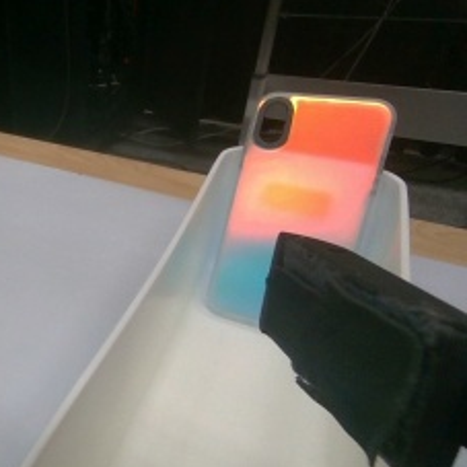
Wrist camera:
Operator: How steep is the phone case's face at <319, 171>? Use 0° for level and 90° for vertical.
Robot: 68°.
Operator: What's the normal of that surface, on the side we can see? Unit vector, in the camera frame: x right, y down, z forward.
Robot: (0.02, 0.19, -0.98)
